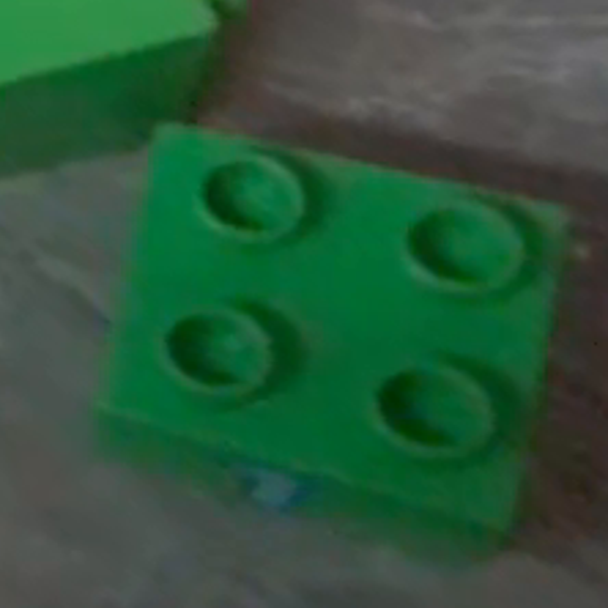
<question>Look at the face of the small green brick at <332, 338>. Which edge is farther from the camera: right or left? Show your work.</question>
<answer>Normal (right, down, forward): x=0.16, y=-0.28, z=-0.95
Result: Right</answer>
